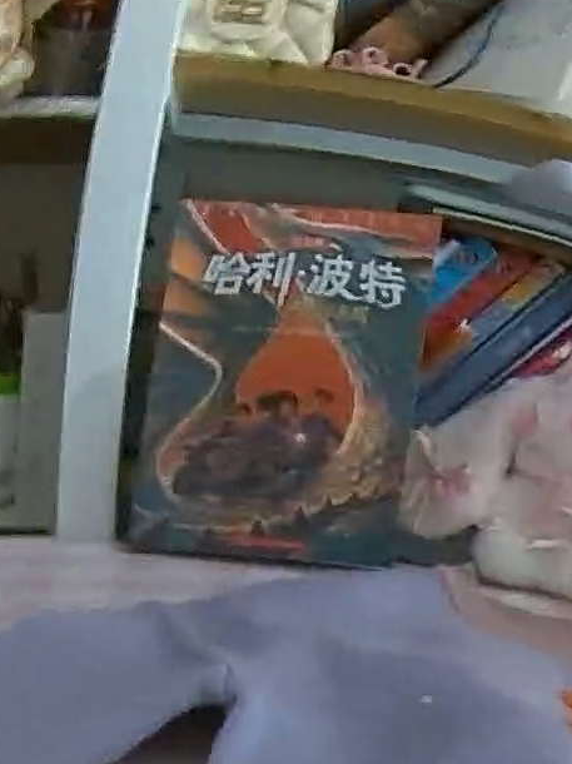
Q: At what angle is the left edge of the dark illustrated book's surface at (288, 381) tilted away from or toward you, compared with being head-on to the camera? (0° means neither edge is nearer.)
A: Away by 7°.
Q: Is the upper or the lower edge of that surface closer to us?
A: Lower.
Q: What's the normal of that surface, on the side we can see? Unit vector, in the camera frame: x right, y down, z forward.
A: (-0.12, -0.21, -0.97)
